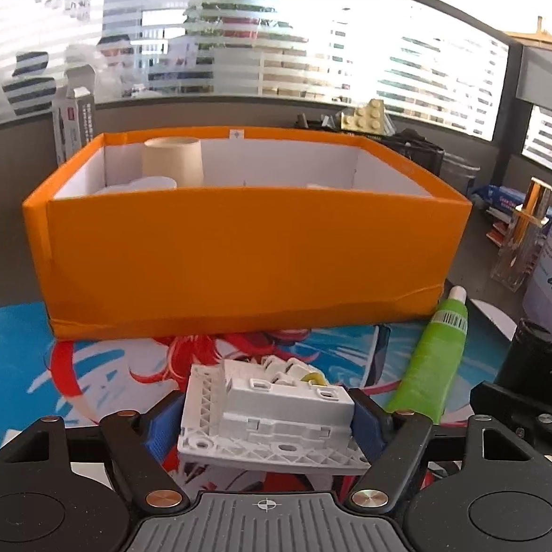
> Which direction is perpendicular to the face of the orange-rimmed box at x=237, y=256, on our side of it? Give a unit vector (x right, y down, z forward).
(0.19, 0.52, -0.83)
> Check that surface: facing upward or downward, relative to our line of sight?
down
